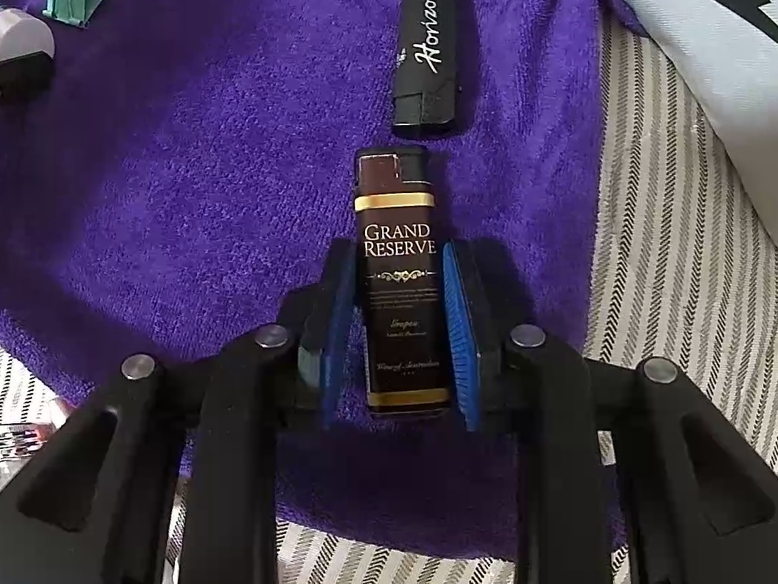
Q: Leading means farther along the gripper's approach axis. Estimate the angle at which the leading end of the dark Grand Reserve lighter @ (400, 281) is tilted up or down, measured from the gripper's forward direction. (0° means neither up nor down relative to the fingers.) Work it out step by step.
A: Ends: upper (388, 147); lower (414, 413)
Axis, lower to upper (right, down, forward): (-0.09, -0.99, 0.09)
Fingers: (0.02, -0.57, 0.82)
Result: 50° up.
